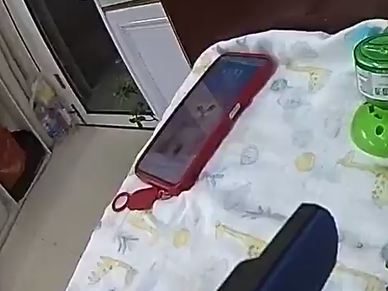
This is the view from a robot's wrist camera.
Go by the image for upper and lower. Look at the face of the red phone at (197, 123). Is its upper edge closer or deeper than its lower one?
deeper
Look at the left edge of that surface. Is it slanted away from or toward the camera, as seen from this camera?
away from the camera
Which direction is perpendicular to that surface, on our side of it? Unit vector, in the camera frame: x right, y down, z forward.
(-0.52, -0.65, -0.56)
